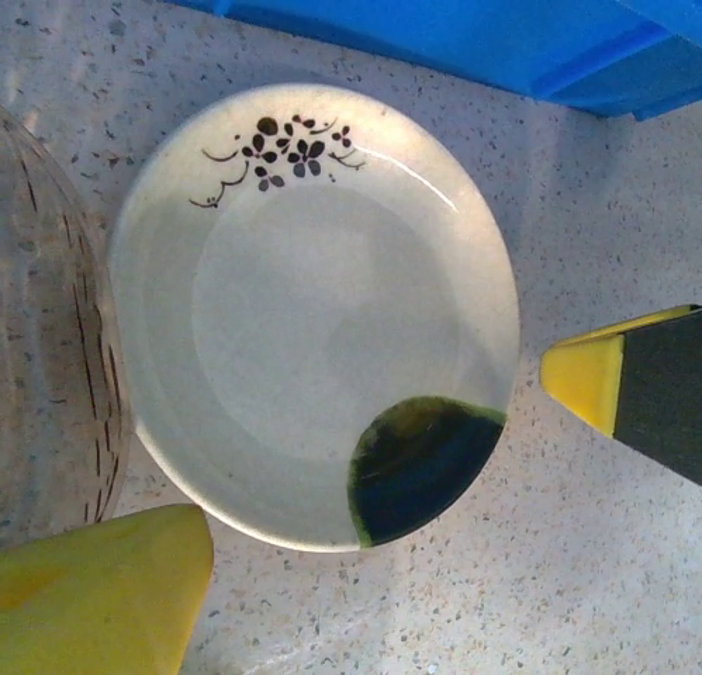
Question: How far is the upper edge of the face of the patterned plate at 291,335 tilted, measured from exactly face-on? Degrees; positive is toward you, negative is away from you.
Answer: -6

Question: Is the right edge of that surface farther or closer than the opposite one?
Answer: Farther

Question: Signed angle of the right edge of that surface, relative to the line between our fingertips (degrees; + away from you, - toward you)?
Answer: 42

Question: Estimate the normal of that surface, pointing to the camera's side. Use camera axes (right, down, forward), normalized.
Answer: (0.51, -0.09, -0.85)

